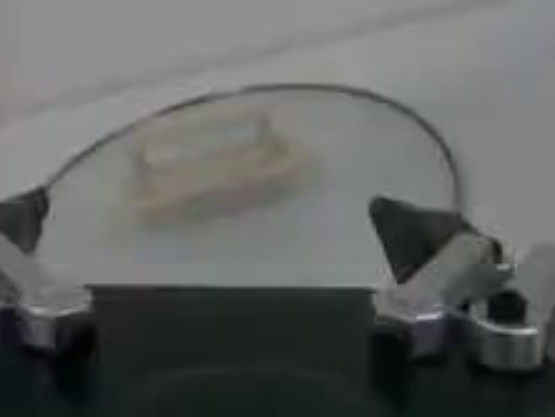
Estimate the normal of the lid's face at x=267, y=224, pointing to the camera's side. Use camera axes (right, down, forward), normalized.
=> [-0.23, -0.77, -0.60]
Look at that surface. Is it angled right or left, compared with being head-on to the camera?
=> left
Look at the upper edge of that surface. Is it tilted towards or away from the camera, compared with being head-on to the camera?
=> away
